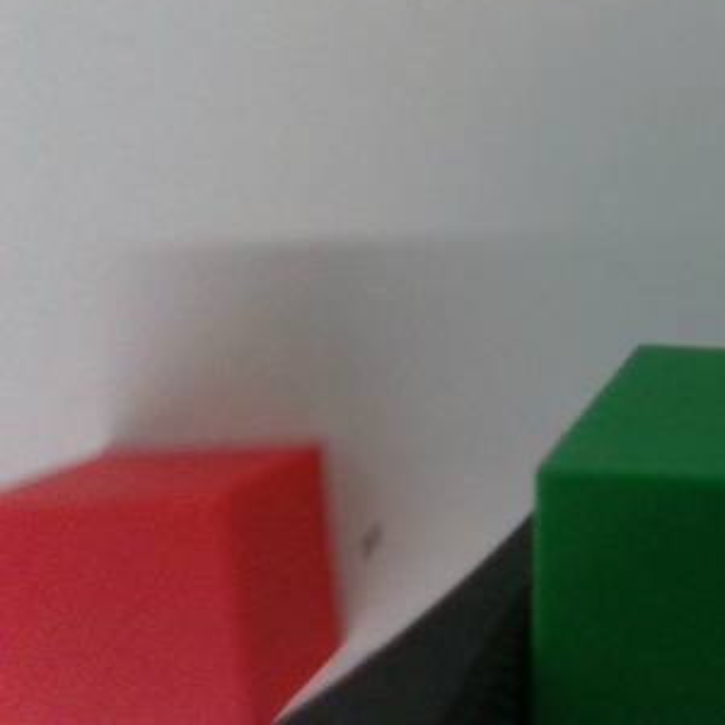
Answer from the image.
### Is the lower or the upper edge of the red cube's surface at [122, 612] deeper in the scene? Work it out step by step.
Normal (right, down, forward): [-0.23, 0.08, -0.97]
Result: the lower edge

